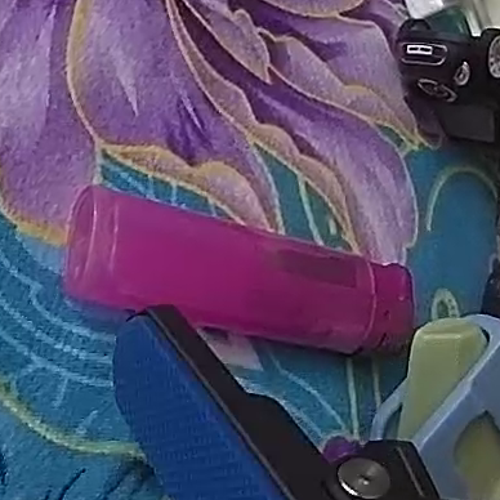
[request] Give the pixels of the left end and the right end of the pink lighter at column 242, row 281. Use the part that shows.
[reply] column 67, row 234 and column 414, row 325
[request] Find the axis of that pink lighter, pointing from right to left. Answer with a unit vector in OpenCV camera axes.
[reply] [-0.81, -0.23, -0.54]
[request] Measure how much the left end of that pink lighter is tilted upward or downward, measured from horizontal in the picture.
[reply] 15° up
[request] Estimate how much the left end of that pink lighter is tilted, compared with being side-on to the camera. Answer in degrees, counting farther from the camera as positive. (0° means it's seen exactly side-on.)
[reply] -35
